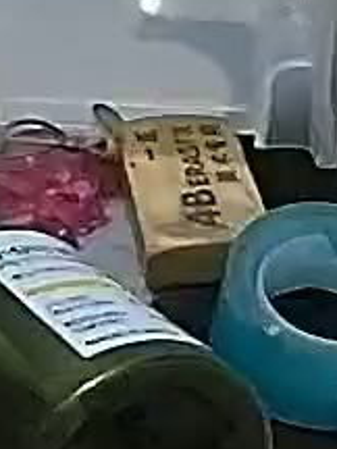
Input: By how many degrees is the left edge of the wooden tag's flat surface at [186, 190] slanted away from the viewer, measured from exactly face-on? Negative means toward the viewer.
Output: 0
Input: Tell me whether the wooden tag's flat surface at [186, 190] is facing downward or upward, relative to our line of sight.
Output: upward
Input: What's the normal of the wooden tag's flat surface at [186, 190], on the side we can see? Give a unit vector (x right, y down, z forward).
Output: x=0.00, y=-0.74, z=-0.67
